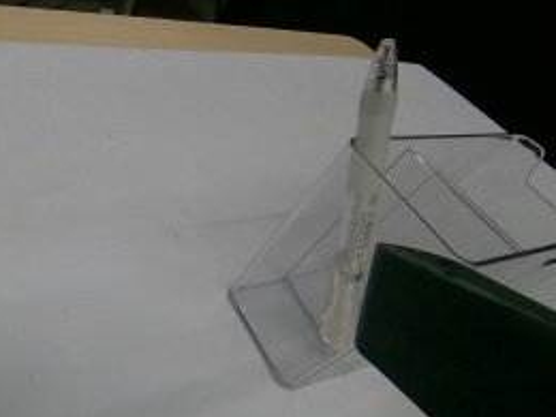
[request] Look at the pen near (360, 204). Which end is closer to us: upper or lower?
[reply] The upper end
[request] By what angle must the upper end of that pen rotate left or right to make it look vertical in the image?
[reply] Turn it left by 10 degrees
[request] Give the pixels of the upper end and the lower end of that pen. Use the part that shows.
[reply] (390, 39) and (333, 352)
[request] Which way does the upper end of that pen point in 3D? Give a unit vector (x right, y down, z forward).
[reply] [0.10, -0.97, -0.21]
